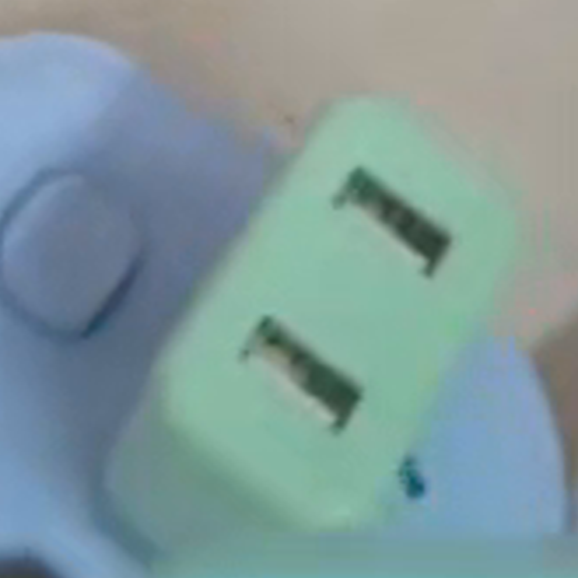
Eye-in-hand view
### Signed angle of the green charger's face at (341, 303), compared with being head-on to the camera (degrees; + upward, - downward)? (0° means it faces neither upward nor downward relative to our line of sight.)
18

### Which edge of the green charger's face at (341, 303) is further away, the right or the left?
right

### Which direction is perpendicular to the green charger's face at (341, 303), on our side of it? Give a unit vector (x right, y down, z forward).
x=0.20, y=-0.30, z=-0.93

